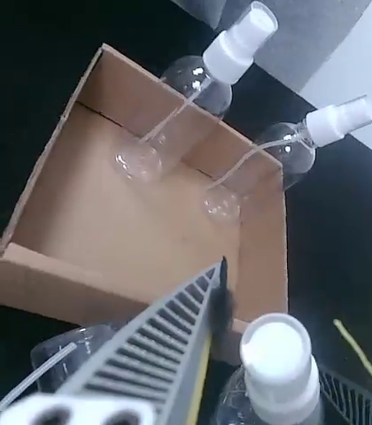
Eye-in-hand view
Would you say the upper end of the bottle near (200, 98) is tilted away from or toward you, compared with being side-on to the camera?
toward me
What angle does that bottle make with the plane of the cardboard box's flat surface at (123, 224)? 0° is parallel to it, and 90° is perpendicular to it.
79 degrees
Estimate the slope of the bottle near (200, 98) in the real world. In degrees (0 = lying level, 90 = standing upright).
80 degrees
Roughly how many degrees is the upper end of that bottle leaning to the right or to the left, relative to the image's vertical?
to the right by 35 degrees
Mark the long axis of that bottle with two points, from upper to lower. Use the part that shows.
(265, 6) and (139, 184)
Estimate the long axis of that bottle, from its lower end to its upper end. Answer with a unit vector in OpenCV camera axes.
(0.39, -0.40, -0.83)
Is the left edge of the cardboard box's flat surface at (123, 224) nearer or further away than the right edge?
nearer
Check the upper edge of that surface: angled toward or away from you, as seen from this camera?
away from me
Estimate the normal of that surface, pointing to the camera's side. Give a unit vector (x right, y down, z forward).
(0.52, -0.48, -0.71)
